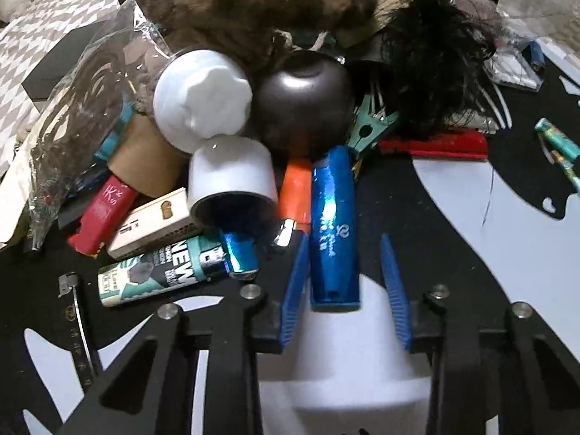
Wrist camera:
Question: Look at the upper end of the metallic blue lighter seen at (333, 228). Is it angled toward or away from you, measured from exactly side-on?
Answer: away

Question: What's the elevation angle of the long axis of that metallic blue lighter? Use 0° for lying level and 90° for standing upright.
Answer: 6°

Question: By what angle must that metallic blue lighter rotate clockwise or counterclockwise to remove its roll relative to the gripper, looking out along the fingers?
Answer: turn it CW by 1°

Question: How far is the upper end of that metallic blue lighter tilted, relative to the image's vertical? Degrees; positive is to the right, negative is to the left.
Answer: 0

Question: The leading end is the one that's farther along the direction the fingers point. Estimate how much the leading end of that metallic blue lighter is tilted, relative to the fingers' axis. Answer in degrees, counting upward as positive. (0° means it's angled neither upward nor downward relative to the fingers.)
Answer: 46

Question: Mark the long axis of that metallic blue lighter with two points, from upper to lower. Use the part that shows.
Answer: (334, 145) and (334, 311)

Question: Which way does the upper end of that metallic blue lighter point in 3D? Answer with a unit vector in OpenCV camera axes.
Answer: (0.06, -0.95, 0.32)

